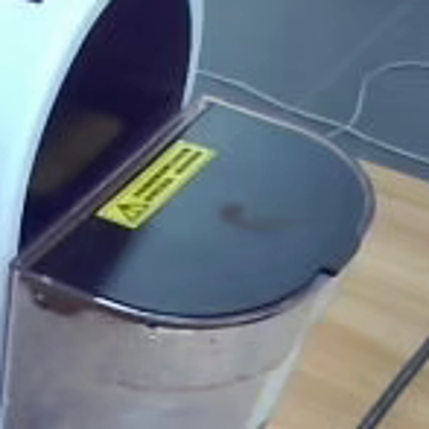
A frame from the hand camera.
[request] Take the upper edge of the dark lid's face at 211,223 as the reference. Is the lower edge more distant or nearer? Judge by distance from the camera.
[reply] nearer
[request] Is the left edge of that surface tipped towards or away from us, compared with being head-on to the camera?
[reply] towards
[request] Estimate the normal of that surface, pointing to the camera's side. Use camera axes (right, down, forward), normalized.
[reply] [0.19, -0.83, -0.53]
